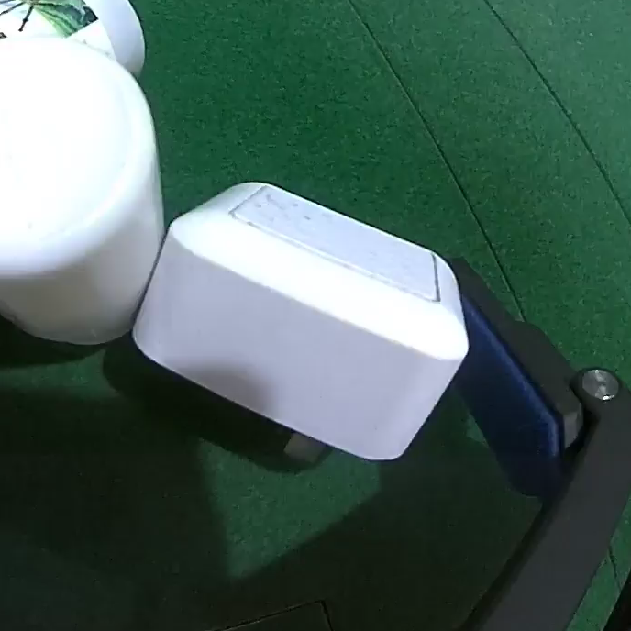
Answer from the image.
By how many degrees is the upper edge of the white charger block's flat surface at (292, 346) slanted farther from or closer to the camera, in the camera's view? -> Closer by 26 degrees
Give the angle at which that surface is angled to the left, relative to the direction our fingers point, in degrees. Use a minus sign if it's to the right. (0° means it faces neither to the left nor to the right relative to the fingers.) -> 22
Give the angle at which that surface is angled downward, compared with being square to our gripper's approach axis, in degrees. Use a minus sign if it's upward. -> -14
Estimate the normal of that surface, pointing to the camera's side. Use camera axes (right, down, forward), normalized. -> x=-0.15, y=0.38, z=-0.91
